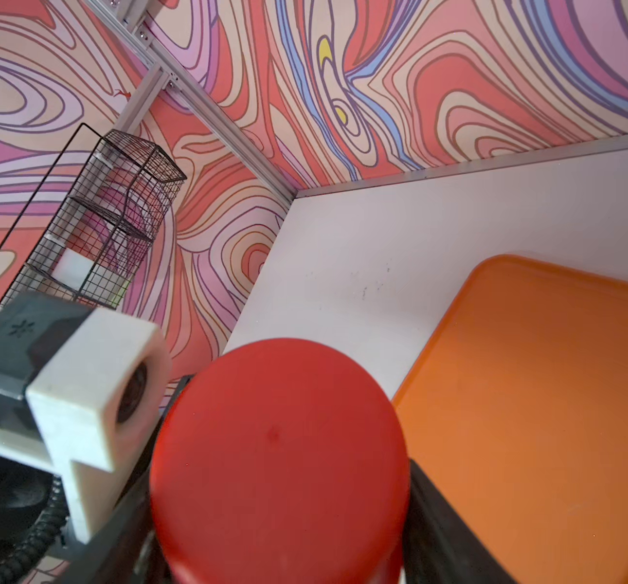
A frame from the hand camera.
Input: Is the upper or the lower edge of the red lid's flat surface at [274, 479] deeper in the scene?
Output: Upper.
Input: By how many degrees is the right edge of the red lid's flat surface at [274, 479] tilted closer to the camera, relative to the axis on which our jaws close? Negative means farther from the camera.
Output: 0
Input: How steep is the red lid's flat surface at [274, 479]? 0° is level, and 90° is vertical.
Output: 41°.
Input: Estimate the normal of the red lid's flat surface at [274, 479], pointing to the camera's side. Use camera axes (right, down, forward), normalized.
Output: x=0.06, y=-0.63, z=-0.78
